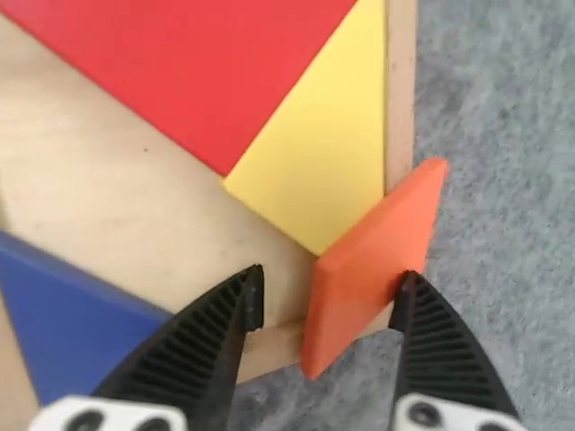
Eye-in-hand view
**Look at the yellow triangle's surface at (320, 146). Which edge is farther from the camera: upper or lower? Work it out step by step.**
Normal (right, down, forward): [0.45, 0.28, -0.85]
Result: The lower edge

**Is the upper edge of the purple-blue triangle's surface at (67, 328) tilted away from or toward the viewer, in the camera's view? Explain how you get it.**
Normal (right, down, forward): [0.42, 0.25, -0.87]
Result: Toward the viewer

